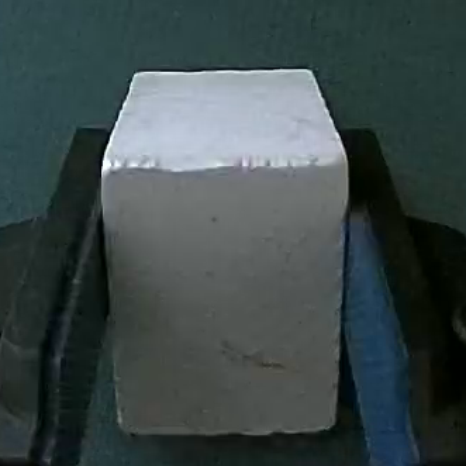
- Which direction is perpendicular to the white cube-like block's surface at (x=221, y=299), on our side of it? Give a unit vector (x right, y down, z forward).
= [0.03, 0.40, -0.91]
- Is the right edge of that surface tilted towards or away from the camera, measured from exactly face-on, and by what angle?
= away by 1 degree
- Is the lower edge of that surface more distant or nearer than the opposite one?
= more distant
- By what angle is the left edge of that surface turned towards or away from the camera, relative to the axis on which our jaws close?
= towards by 1 degree
